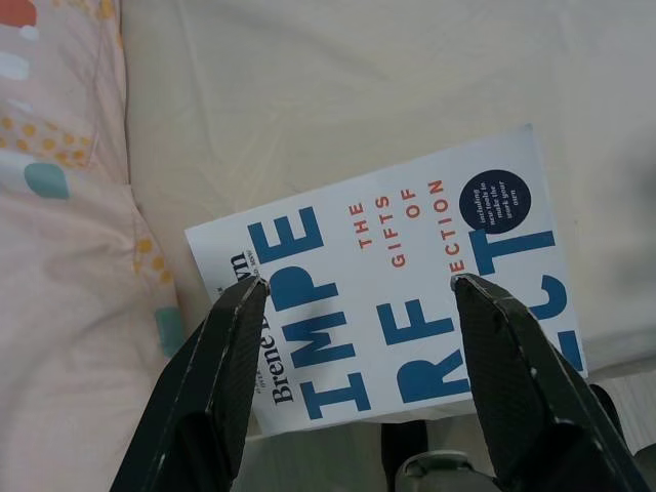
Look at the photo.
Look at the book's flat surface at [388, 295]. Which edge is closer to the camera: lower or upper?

Upper.

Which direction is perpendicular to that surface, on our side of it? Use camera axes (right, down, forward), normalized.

x=-0.12, y=0.13, z=-0.98

